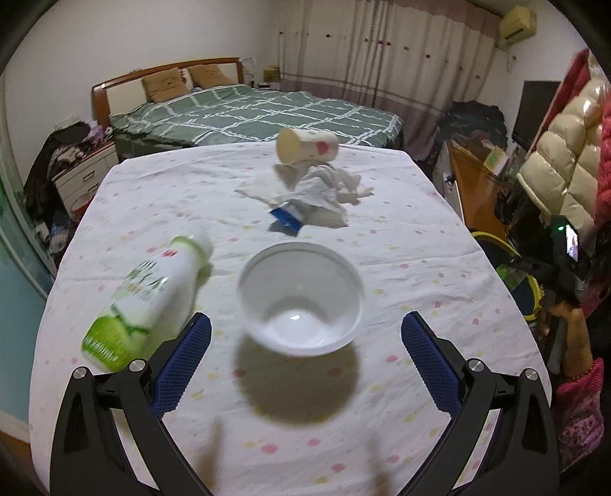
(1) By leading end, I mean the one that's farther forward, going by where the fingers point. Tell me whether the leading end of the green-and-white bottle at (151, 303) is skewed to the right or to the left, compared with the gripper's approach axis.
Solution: Right.
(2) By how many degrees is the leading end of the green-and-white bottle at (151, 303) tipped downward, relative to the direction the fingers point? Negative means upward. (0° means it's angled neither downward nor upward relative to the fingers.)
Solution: -19
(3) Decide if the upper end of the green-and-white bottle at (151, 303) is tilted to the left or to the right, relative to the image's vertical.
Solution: Right.
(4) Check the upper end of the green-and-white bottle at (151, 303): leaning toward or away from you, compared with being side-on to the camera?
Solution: Away.
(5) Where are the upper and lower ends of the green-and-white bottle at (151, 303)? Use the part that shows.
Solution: (205, 235) and (105, 373)
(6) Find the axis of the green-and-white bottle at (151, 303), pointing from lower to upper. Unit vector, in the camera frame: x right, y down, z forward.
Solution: [0.13, -0.55, 0.83]
